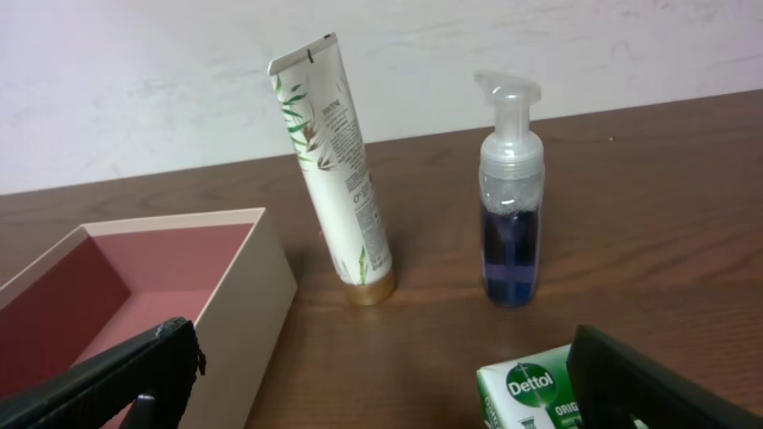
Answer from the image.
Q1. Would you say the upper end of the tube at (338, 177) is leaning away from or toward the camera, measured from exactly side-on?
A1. toward

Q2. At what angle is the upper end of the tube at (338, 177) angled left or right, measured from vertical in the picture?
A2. left by 16 degrees

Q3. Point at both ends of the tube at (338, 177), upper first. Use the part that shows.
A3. (300, 41) and (373, 304)

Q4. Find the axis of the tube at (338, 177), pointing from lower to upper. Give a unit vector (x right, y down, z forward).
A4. x=-0.19, y=-0.84, z=-0.51

